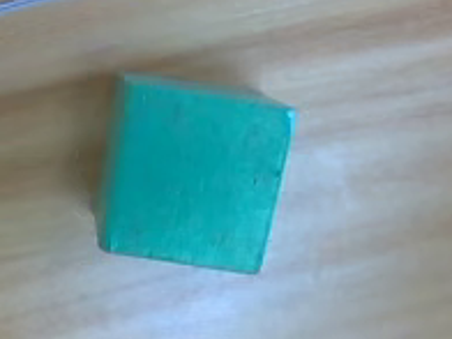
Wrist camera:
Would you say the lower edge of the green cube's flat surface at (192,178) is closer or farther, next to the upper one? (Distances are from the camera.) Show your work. Normal (right, down, forward): (0.16, 0.13, -0.98)
Result: Farther
